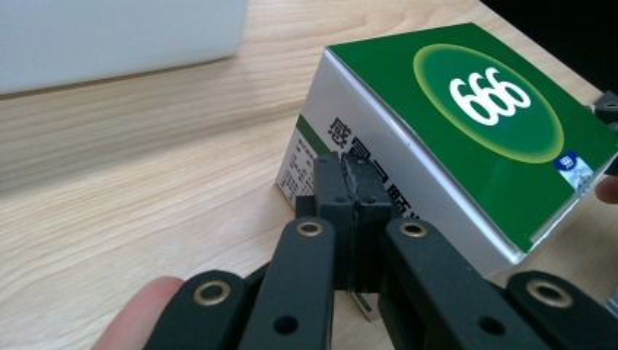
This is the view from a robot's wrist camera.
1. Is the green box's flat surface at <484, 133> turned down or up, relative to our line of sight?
up
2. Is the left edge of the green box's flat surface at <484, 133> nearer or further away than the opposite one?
nearer
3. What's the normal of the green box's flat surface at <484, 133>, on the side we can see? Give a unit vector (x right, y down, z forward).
(0.25, -0.54, -0.80)
